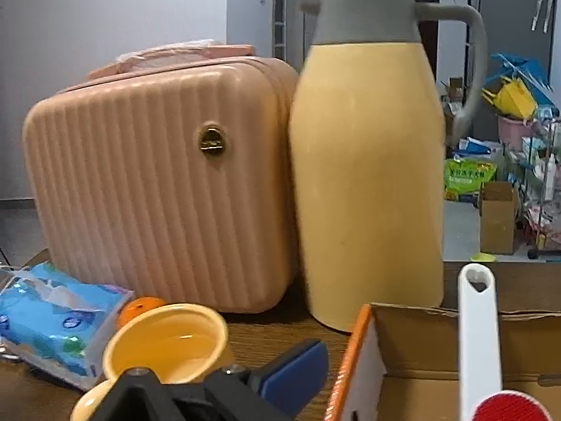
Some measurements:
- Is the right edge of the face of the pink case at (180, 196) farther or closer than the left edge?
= closer
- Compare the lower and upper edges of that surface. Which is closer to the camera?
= upper
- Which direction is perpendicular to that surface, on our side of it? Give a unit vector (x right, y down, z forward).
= (-0.26, 0.38, -0.89)
